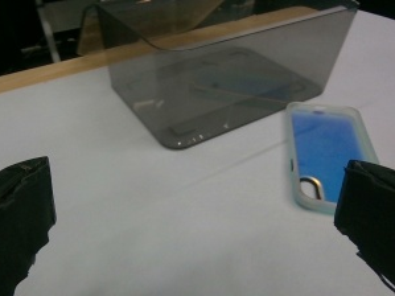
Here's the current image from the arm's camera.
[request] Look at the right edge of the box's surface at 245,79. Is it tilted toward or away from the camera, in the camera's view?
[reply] away from the camera
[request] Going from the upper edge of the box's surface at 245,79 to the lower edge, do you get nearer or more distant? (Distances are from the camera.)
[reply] more distant
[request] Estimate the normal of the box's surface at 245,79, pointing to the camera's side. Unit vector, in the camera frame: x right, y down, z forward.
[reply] x=0.54, y=0.58, z=-0.61
